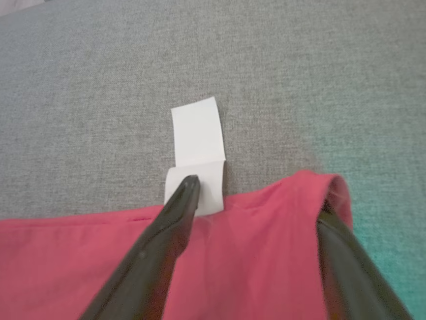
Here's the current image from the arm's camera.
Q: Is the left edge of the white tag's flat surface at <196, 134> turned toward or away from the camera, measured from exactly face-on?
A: Away from the camera
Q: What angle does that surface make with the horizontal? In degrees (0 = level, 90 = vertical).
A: 1 degree
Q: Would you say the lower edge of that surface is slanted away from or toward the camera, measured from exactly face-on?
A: Toward the camera
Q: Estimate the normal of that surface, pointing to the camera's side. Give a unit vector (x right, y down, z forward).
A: [-0.31, -0.34, -0.89]
